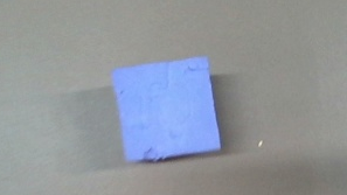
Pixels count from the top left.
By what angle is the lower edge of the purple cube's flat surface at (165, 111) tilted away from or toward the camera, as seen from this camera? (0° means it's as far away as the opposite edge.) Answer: Toward by 5°
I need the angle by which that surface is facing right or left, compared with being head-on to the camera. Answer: Left by 1°
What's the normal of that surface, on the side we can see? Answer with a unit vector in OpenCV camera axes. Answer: [0.00, -0.12, -0.99]
